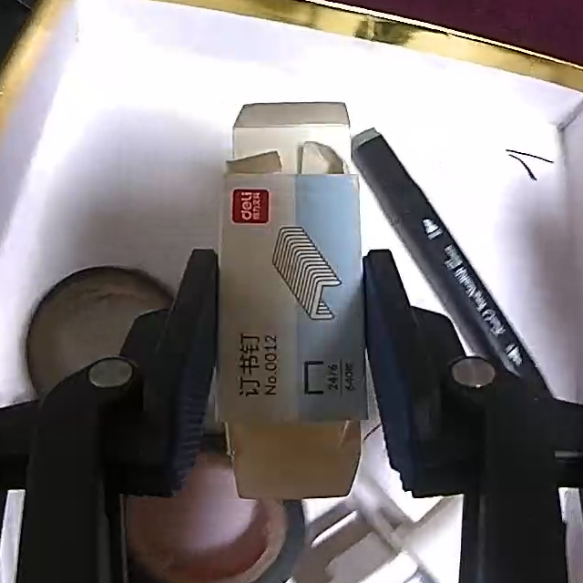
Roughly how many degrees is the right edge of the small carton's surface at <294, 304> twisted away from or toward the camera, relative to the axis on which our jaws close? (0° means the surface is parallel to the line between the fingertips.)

0 deg.

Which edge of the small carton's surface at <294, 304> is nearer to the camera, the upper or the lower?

Lower.

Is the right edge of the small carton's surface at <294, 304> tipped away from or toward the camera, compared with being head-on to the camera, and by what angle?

Away by 1 deg.

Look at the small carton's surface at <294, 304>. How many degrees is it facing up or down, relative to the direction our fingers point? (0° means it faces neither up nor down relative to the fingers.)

Up by 43 deg.

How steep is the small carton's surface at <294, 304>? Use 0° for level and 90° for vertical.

6 deg.

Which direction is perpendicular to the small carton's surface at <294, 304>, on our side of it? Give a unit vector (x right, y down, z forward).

(0.01, -0.18, -0.98)

